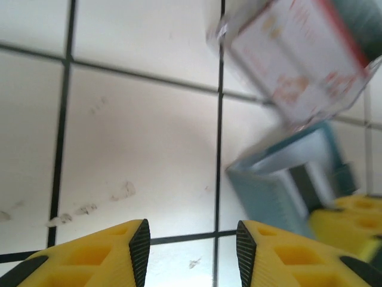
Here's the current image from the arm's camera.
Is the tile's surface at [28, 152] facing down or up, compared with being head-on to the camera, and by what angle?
2° up.
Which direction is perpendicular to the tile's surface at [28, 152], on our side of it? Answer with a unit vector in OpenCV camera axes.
x=0.46, y=-0.07, z=-0.88
